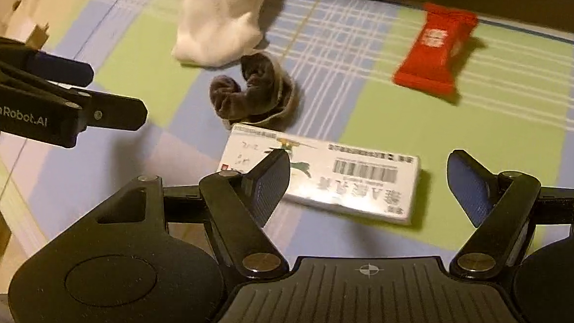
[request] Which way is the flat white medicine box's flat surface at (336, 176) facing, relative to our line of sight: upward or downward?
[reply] up
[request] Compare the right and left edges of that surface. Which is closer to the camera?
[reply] right
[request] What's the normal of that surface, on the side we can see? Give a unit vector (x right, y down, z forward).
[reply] (-0.35, -0.30, -0.89)
